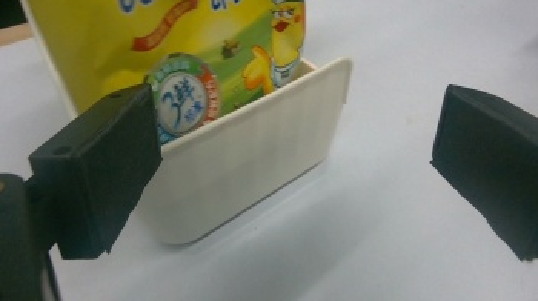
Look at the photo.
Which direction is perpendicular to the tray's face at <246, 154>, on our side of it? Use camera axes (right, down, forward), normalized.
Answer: (0.57, 0.60, -0.56)
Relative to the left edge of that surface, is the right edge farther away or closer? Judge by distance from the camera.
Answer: Farther away
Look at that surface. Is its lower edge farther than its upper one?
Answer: Yes
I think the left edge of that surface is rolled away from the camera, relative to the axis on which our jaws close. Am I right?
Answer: No
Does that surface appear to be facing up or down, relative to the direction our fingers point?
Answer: Down
